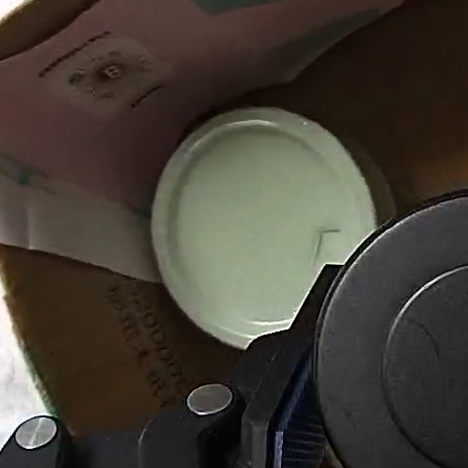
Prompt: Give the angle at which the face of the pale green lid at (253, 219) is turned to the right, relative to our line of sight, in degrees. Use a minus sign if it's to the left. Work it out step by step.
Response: Normal (right, down, forward): x=-0.37, y=0.07, z=-0.93
Result: -20

